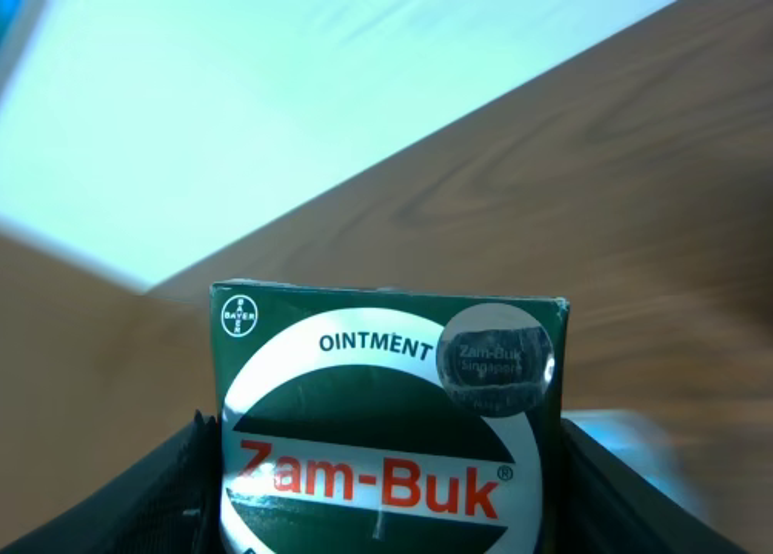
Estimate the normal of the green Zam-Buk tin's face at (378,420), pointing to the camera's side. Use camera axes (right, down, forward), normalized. (-0.16, -0.06, -0.99)
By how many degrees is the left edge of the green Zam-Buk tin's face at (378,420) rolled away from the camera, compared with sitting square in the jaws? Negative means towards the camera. 9
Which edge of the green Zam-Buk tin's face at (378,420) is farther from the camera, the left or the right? The left edge
